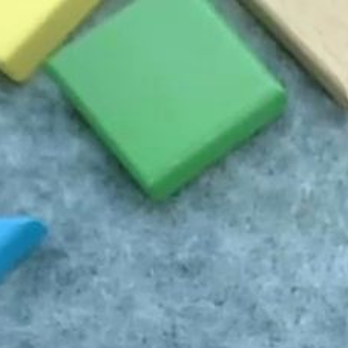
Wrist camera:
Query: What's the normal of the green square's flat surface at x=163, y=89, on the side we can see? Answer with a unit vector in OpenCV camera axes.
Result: x=-0.26, y=-0.38, z=-0.89
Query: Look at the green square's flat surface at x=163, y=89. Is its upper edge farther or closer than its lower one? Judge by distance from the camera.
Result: farther
